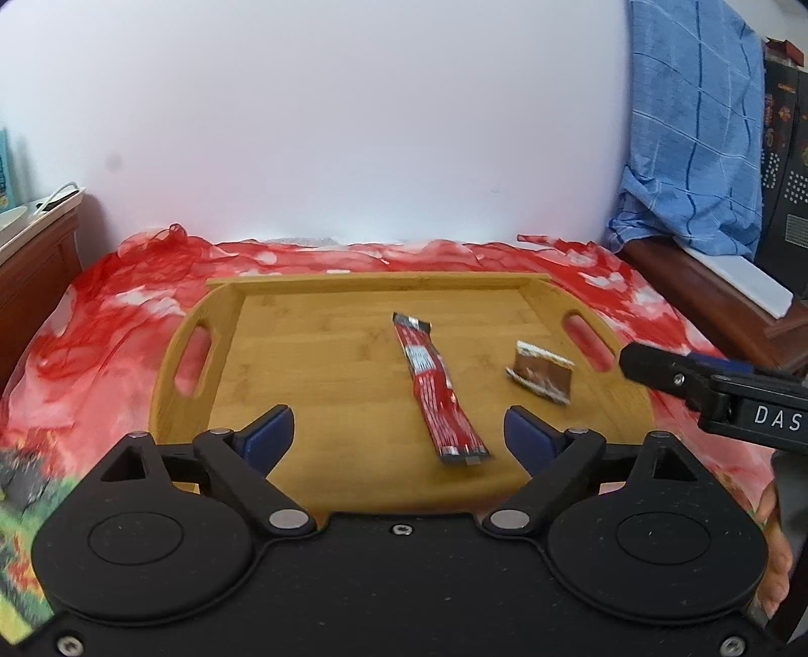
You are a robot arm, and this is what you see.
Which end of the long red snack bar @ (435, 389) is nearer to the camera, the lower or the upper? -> lower
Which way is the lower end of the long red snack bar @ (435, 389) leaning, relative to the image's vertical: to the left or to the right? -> right
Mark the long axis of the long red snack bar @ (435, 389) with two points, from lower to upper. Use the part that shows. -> (465, 469) and (405, 308)
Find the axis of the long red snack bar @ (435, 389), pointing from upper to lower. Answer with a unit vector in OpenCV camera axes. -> (0.20, 0.58, -0.79)
